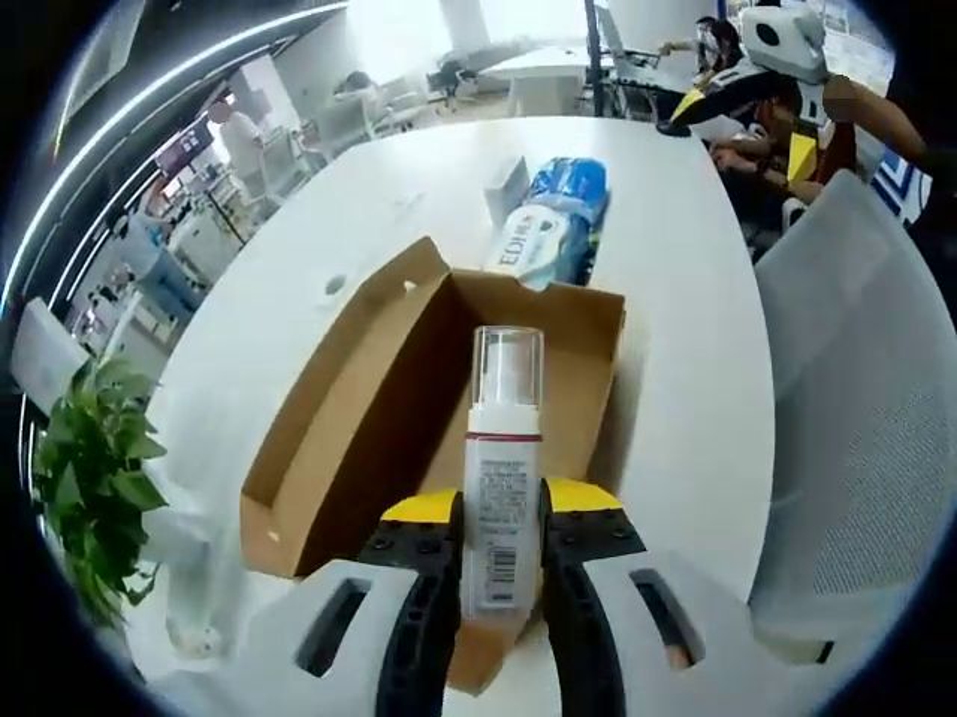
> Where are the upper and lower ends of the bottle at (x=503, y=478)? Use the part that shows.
(x=503, y=327) and (x=501, y=625)
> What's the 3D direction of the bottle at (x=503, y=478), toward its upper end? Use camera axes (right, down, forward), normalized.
(0.02, -0.96, 0.26)
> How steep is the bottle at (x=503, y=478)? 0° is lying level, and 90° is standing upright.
15 deg
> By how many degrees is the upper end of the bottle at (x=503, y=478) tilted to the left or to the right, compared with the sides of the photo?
right by 1 deg
